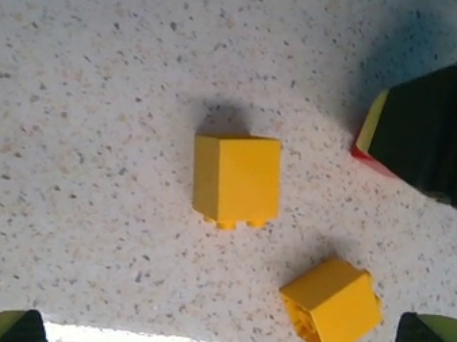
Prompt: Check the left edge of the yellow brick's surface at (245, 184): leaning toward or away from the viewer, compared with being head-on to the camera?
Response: Toward the viewer

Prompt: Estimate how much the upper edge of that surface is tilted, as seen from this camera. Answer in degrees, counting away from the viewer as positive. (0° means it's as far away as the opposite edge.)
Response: -12

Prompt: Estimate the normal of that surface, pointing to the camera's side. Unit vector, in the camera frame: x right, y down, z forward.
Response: (0.40, 0.17, -0.90)

